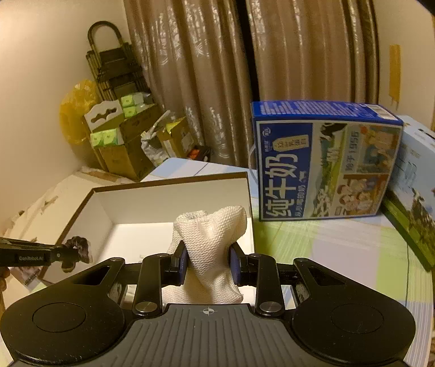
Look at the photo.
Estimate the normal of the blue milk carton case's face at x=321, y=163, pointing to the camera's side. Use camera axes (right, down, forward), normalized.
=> x=-0.14, y=0.60, z=-0.79
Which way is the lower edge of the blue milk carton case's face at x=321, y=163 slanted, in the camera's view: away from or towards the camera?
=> away
